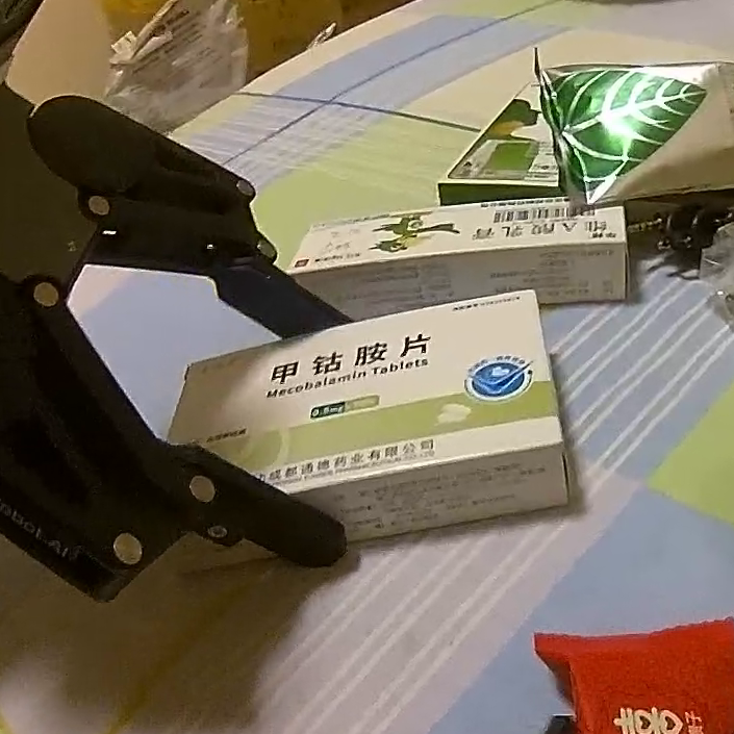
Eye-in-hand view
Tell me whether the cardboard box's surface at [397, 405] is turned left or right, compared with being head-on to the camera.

Left.

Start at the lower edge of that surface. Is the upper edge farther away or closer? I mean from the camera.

Farther away.

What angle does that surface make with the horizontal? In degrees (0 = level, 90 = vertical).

1 deg.

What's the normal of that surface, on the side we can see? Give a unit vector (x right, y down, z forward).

[-0.27, -0.74, -0.62]

